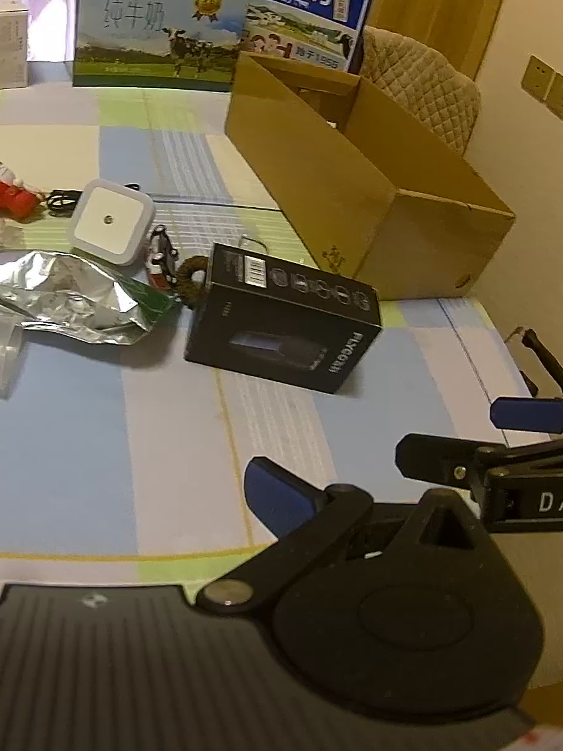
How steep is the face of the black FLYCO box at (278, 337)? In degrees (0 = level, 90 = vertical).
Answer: 87 degrees
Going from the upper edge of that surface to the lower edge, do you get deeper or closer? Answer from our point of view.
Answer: Deeper
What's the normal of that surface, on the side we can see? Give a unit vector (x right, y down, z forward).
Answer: (0.04, 0.77, -0.63)
